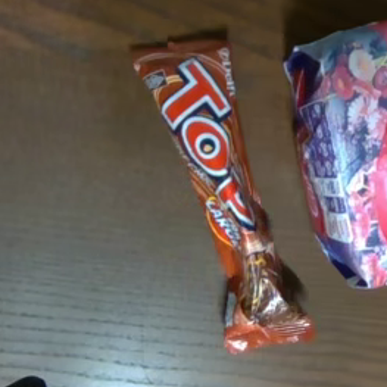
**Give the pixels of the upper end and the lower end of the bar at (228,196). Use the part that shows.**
(175,33) and (278,347)

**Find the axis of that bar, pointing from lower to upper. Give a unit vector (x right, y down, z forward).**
x=-0.32, y=-0.94, z=-0.12

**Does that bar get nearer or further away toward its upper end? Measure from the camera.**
nearer

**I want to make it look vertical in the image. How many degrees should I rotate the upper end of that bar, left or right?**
turn it right by 18 degrees

